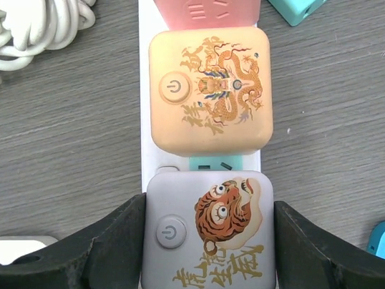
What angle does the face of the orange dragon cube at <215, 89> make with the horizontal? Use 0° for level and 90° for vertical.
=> 2 degrees
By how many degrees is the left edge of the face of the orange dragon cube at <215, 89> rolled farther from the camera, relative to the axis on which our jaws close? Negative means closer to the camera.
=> 4
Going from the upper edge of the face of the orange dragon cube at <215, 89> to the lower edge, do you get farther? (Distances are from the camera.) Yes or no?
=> No
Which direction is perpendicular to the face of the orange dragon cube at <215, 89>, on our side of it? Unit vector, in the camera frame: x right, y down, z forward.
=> [-0.14, -0.07, -0.99]
